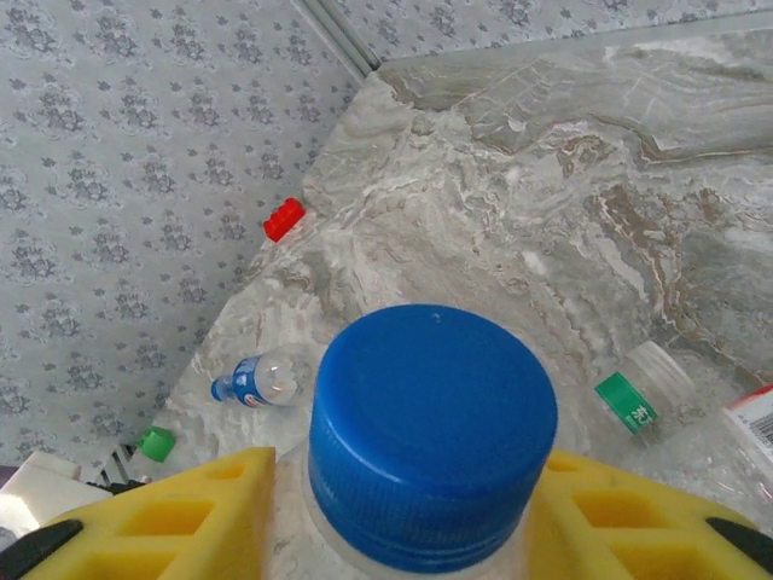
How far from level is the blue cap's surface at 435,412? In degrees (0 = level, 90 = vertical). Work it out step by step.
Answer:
Normal (right, down, forward): (0.04, -0.74, -0.68)
Up: (-0.58, -0.44, -0.69)
Result: 40 degrees
